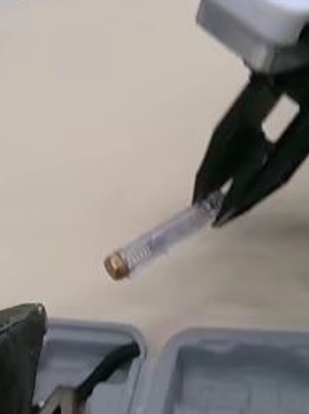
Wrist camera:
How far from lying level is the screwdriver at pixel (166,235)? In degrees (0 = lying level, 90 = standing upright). 12 degrees
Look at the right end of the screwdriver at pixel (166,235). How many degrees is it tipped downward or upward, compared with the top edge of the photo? 32 degrees up
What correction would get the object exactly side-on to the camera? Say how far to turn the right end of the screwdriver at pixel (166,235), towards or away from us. Turn it 4 degrees towards us
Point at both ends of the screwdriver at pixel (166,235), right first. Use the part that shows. (225,198) and (107,272)
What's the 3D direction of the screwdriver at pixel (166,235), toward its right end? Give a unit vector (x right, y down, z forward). (0.85, -0.53, 0.07)
